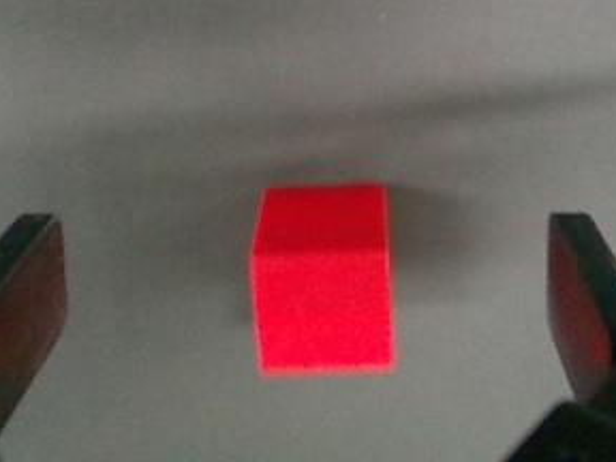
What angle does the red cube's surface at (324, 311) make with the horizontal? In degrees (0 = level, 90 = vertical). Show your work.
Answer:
Normal (right, down, forward): [-0.03, 0.47, -0.88]
Up: [-0.03, 0.51, -0.86]
Result: 3 degrees
